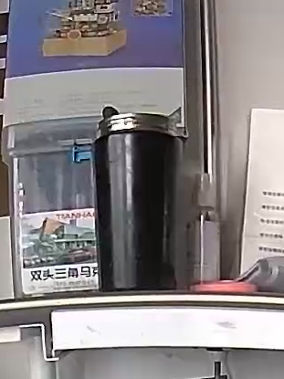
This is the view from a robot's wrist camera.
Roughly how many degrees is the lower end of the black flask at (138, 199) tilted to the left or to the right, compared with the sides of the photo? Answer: 3° right
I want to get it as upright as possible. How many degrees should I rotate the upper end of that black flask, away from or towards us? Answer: Turn it 3° away from us
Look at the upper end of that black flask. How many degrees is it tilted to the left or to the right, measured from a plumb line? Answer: 2° left
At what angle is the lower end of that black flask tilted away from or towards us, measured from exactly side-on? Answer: 8° towards
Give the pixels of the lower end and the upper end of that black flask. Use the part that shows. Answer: (144, 292) and (133, 107)
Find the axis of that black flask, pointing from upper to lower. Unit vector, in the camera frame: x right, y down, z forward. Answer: [0.06, 0.99, -0.15]
